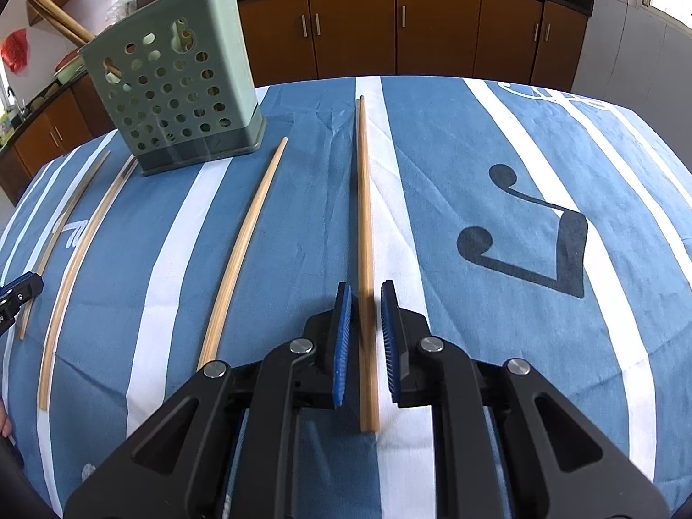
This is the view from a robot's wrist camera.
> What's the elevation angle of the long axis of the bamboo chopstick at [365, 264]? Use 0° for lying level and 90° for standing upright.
0 degrees
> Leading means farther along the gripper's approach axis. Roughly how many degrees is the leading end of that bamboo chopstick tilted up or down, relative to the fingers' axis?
35 degrees up
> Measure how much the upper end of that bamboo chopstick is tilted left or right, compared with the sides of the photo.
1 degree left
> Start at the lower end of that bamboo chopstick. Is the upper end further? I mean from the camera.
yes
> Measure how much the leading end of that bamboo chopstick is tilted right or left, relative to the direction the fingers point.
2 degrees left
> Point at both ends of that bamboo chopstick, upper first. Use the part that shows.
[361, 96] and [370, 431]
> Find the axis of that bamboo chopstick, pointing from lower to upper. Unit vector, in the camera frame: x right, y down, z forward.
x=0.02, y=-0.84, z=0.53
